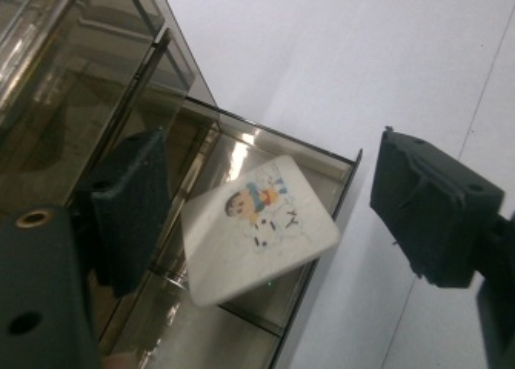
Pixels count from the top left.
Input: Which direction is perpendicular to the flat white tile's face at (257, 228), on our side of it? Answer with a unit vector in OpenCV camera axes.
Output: (-0.31, -0.46, -0.83)
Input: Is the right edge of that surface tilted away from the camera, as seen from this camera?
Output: Nope.
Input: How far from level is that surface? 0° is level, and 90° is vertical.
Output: 17°.
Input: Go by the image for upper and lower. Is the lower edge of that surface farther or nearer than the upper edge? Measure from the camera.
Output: Nearer.
